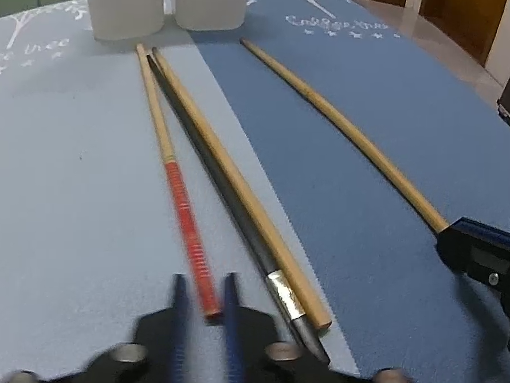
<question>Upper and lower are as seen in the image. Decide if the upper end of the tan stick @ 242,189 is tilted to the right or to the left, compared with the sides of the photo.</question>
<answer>to the left</answer>
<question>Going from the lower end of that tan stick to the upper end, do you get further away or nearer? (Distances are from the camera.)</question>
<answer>further away</answer>
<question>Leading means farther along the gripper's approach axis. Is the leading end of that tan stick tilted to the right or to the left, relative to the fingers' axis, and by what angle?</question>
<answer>24° to the left</answer>
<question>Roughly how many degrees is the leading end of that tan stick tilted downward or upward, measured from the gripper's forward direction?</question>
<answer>32° upward</answer>
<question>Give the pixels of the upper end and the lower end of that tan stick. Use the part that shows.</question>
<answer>154,52 and 326,328</answer>
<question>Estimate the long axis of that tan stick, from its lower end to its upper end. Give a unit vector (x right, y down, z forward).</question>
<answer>(-0.45, -0.69, 0.57)</answer>
